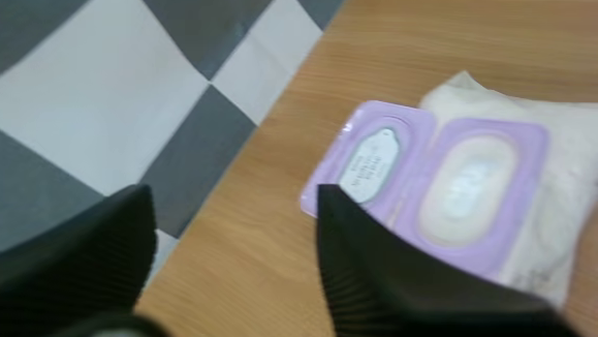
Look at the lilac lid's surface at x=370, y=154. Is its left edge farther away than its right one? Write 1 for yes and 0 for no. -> 1
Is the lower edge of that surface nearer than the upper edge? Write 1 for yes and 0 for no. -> 1
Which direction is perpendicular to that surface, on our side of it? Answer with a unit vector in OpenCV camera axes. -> x=-0.41, y=-0.53, z=-0.74
